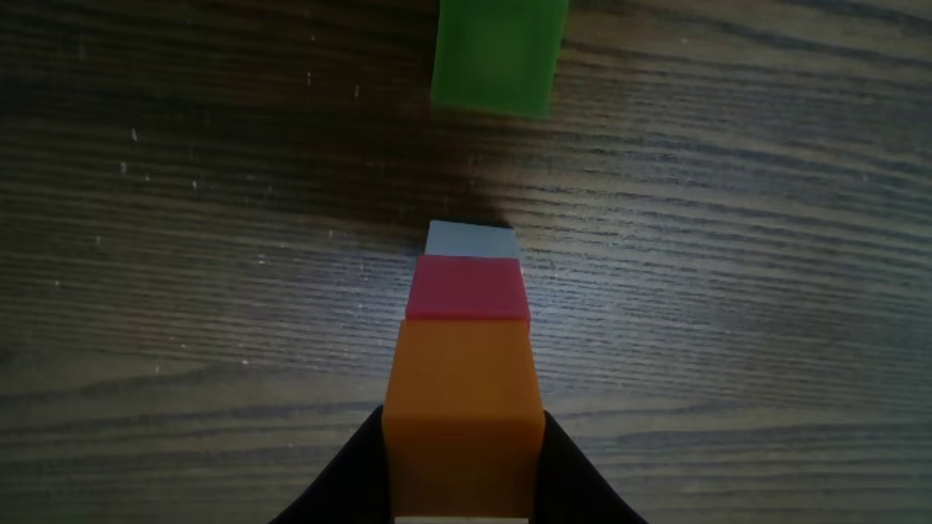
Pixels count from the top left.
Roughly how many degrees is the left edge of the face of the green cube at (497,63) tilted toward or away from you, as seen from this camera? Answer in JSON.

{"direction": "toward", "degrees": 5}

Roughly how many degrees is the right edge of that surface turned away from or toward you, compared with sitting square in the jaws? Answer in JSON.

{"direction": "away", "degrees": 4}

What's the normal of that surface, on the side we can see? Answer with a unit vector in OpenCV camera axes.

x=0.02, y=0.41, z=-0.91

